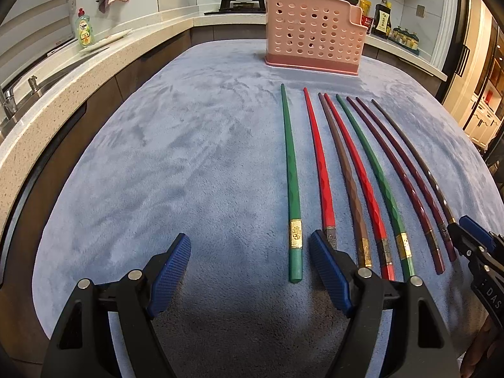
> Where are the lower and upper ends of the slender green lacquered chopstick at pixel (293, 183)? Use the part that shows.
(295, 282) and (282, 83)
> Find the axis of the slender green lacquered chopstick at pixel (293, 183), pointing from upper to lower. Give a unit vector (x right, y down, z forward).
x=-0.07, y=0.81, z=-0.59
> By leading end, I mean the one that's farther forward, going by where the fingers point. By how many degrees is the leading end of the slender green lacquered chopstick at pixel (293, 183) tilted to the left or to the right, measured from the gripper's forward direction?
6 degrees right
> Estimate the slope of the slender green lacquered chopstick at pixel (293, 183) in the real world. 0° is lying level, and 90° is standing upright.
1 degree
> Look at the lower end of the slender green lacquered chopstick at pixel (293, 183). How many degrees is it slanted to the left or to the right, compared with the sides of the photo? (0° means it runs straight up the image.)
4 degrees right
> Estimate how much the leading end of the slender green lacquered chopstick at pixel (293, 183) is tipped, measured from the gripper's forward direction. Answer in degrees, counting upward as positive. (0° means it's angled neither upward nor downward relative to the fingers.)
37
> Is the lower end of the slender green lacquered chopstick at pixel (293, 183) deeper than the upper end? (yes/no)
no
